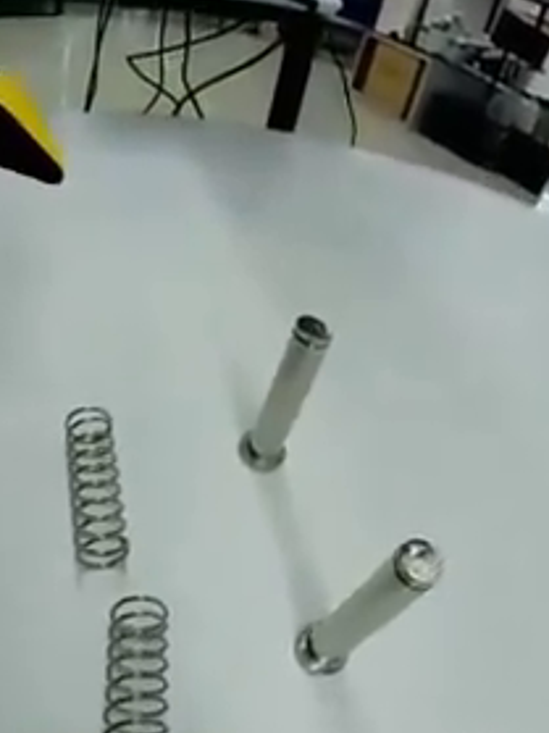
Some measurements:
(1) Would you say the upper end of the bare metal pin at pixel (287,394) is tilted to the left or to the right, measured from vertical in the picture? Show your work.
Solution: Ends: upper (318,319); lower (254,469)
Result: Right.
